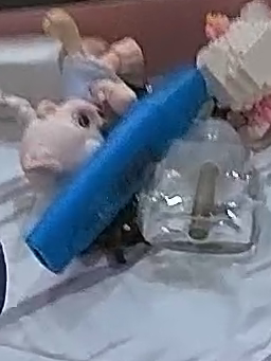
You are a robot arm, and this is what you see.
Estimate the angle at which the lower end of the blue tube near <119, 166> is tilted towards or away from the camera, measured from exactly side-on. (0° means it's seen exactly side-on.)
towards the camera by 21°
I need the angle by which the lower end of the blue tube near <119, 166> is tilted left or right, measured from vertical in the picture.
left by 40°
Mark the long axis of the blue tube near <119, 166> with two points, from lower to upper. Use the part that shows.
<40, 262> and <199, 71>
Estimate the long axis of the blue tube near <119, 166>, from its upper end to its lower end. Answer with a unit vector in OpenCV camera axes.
[-0.59, 0.73, -0.35]
